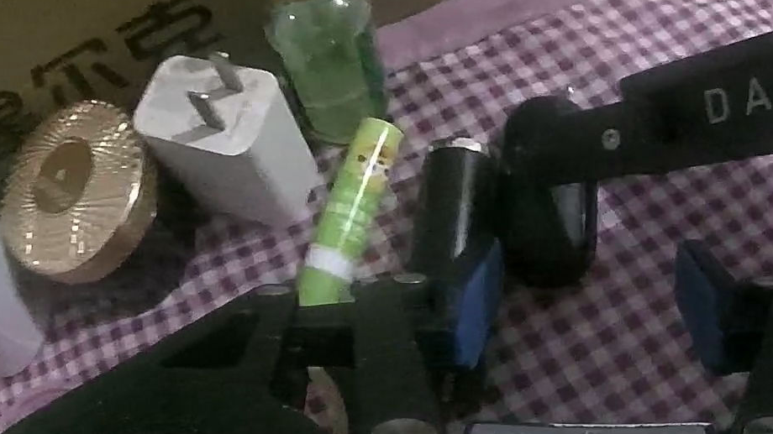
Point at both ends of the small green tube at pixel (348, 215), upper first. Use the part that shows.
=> (383, 119) and (317, 312)
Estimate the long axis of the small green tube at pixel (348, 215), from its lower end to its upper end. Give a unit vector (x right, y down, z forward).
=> (0.30, -0.90, 0.30)
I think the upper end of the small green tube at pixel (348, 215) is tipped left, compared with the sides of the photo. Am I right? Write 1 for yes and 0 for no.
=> 0
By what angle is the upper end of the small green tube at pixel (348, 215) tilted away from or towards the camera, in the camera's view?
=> 17° away from the camera
